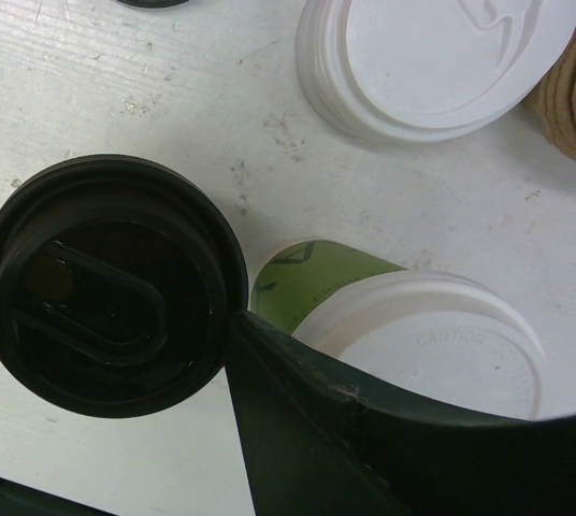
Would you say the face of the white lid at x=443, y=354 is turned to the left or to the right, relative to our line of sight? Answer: Right.
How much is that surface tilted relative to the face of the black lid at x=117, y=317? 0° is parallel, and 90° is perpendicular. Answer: 2°.
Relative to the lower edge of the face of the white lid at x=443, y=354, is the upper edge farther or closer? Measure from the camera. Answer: Closer.
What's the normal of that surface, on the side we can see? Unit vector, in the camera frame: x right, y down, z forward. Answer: x=0.33, y=0.26, z=-0.91
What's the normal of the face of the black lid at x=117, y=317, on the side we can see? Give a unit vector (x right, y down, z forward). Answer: x=0.30, y=0.27, z=-0.91
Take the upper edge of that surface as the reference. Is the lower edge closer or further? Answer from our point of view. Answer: Further.
